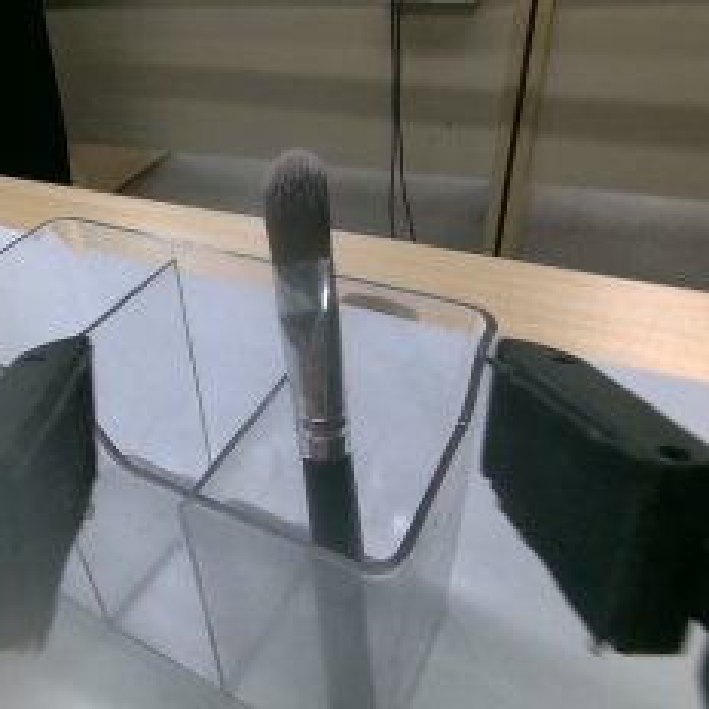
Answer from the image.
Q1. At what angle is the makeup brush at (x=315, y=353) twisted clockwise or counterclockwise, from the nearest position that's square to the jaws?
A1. 8° counterclockwise

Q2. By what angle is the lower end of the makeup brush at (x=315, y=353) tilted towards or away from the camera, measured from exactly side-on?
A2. 6° away

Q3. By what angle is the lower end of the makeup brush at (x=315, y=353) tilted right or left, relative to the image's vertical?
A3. 7° right

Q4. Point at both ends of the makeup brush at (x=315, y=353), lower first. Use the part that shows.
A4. (x=340, y=559) and (x=289, y=151)

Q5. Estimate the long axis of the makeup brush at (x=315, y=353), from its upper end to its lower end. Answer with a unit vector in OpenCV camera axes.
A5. [0.12, 0.99, 0.11]

